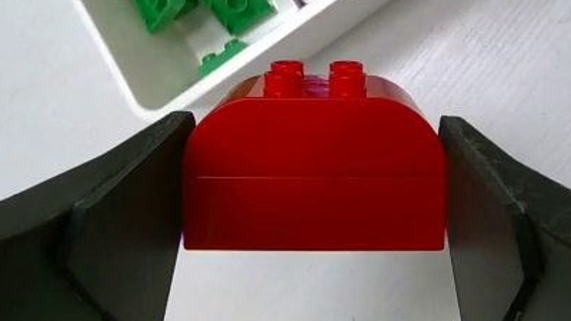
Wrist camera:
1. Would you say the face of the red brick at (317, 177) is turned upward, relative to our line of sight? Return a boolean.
false
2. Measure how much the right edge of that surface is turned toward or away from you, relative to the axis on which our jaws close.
away by 1 deg
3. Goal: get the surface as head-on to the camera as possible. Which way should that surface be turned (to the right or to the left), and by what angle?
turn it right by 2 deg
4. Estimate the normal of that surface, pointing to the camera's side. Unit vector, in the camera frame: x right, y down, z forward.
[-0.09, 0.31, -0.95]
